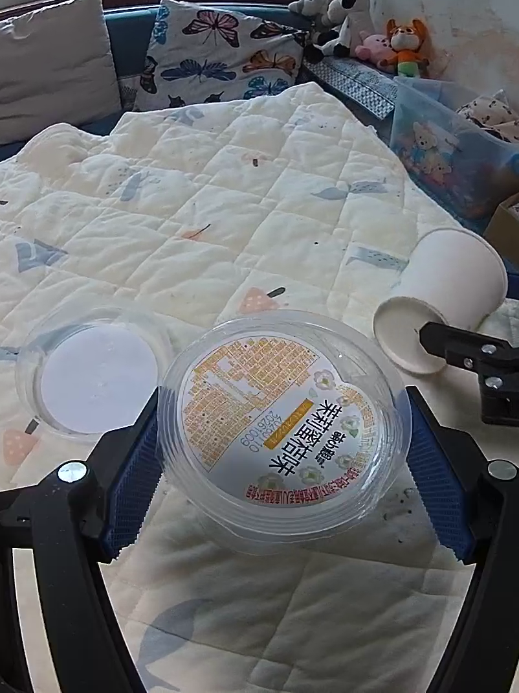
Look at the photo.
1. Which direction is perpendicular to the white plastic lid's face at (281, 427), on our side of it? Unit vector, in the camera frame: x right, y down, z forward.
[0.06, -0.61, -0.79]
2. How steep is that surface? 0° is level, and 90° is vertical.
3 degrees.
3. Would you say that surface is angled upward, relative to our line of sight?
Yes.
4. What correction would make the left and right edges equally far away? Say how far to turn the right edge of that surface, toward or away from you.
Turn it 7 degrees toward me.
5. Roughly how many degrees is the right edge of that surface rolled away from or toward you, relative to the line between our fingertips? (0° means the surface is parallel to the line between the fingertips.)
5 degrees away.
